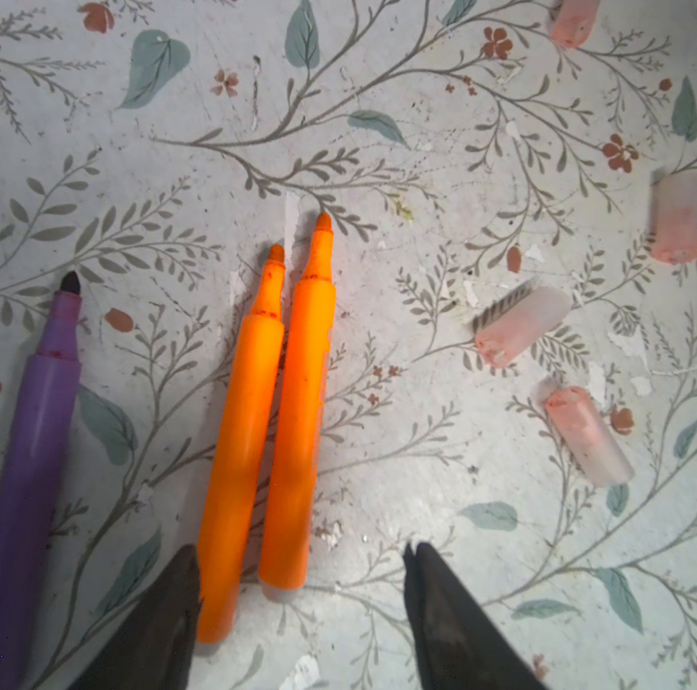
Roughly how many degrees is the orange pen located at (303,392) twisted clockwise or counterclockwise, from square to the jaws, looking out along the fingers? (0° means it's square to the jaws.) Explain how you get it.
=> Ends: upper (325,213); lower (279,589)
Axis, lower to upper (right, down, forward): [0.12, -0.98, 0.16]
Fingers: [-0.11, -0.45, 0.89]
Result: CW by 10 deg
